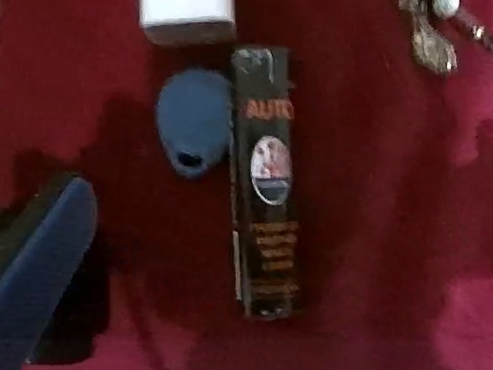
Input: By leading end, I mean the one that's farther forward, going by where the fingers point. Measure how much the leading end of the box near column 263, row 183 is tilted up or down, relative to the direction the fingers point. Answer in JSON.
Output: {"direction": "up", "degrees": 60}
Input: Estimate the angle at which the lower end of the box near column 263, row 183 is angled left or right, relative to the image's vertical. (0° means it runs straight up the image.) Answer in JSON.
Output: {"direction": "right", "degrees": 1}
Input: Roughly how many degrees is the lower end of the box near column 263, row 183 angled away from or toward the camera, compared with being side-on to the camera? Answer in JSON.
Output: {"direction": "away", "degrees": 2}
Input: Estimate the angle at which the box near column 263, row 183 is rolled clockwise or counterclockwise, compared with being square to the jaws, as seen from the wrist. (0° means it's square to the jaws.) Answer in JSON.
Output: {"direction": "counterclockwise", "degrees": 2}
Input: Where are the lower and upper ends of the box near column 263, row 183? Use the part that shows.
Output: column 267, row 319 and column 262, row 47
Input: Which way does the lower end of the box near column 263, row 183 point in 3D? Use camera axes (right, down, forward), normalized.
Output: (0.01, 1.00, 0.04)
